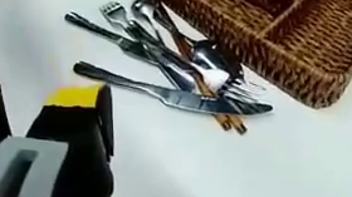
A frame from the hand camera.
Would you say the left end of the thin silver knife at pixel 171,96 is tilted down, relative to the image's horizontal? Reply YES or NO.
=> NO
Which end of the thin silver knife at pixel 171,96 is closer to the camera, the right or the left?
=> The right end
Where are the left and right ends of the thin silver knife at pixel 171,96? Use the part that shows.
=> 74,65 and 271,114
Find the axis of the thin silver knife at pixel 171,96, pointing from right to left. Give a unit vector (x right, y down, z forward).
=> x=-0.93, y=-0.22, z=0.28
